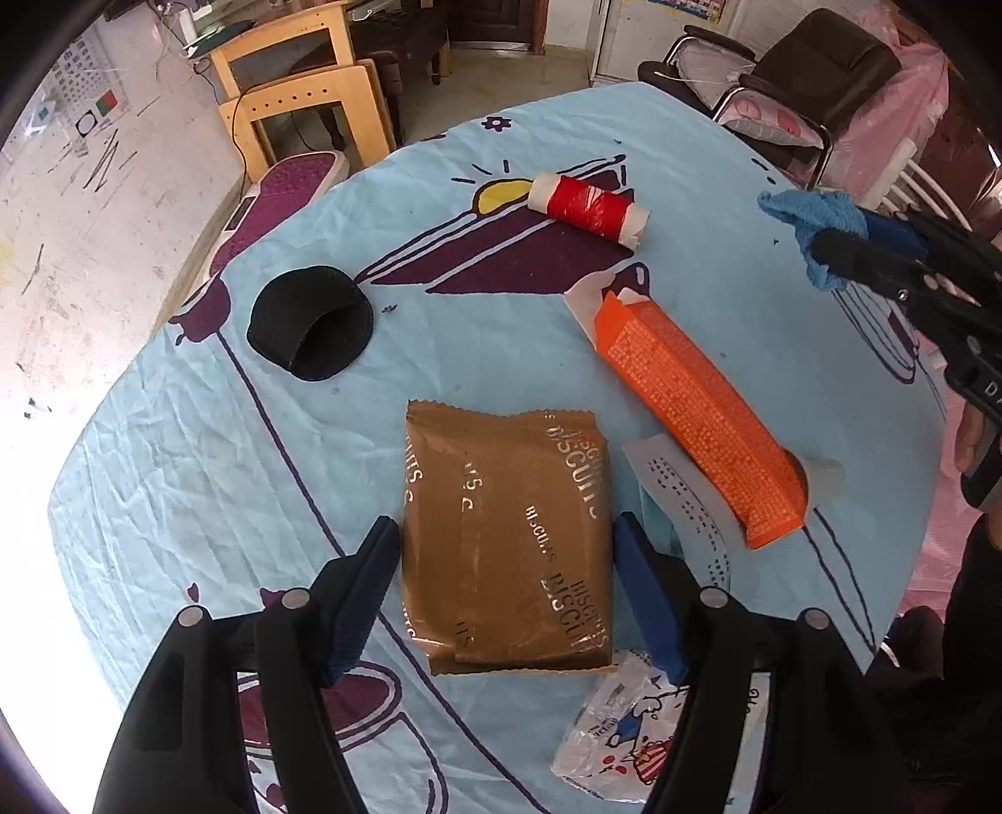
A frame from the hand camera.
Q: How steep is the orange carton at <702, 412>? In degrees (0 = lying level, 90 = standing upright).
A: 6°.
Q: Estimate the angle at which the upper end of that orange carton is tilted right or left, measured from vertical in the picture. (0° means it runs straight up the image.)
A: 40° left.
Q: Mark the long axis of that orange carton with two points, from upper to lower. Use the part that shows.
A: <598, 301> and <792, 533>
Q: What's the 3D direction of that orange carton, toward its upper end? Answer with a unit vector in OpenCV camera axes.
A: [-0.58, -0.74, 0.35]
